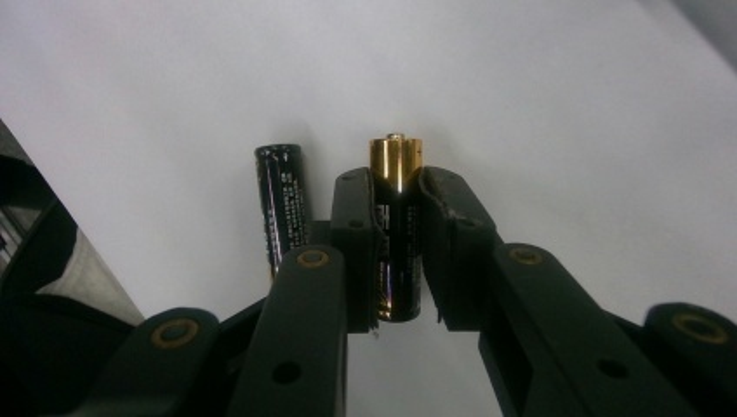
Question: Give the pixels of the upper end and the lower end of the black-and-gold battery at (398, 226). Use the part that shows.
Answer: (393, 134) and (402, 320)

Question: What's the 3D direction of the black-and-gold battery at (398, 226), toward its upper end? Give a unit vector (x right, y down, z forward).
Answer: x=-0.05, y=-1.00, z=-0.08

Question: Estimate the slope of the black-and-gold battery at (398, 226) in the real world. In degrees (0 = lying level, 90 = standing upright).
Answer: 0°.

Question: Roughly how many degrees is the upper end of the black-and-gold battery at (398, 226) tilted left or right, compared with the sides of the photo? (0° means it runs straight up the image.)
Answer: 3° left.

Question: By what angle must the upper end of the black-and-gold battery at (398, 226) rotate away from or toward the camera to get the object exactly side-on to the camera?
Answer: Turn it 8° away from the camera.

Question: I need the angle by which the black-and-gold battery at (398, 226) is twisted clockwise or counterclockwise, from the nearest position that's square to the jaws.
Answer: 3° counterclockwise.

